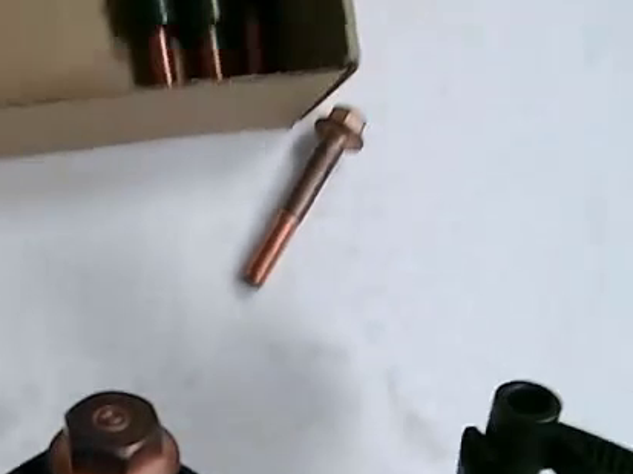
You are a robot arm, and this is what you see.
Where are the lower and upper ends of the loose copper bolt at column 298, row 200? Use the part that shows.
column 247, row 284 and column 354, row 108
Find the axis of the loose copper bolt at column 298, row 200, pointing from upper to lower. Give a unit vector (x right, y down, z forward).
(-0.49, 0.84, -0.23)
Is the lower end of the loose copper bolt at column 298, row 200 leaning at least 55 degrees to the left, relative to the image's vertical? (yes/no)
No
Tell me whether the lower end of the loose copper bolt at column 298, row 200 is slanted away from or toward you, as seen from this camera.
Toward
